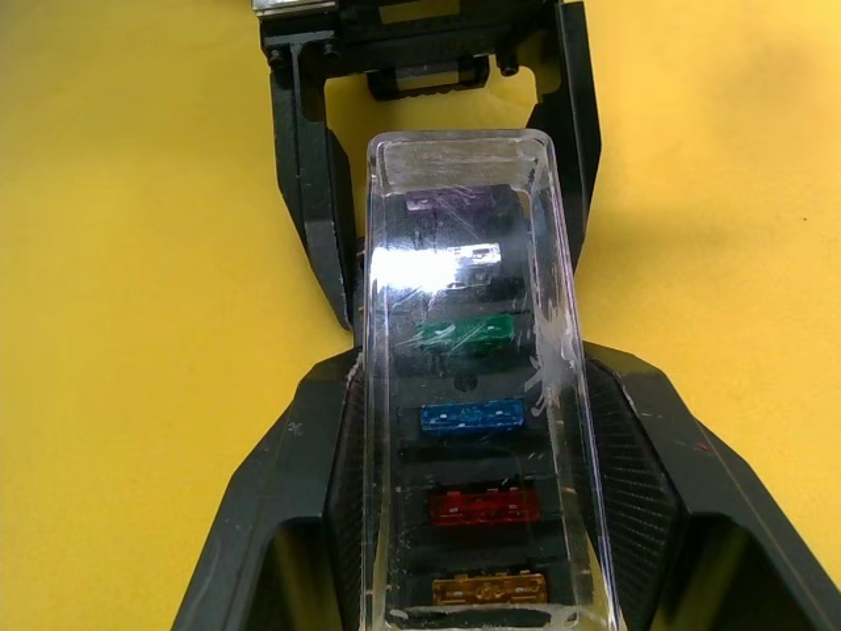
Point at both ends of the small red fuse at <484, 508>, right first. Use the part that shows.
<538, 504> and <431, 512>
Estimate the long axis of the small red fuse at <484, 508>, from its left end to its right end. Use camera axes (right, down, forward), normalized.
(1.00, -0.08, -0.02)
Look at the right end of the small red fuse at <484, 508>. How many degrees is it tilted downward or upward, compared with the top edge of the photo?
4 degrees up.
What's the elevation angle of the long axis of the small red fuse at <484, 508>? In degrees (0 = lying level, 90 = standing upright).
4 degrees.
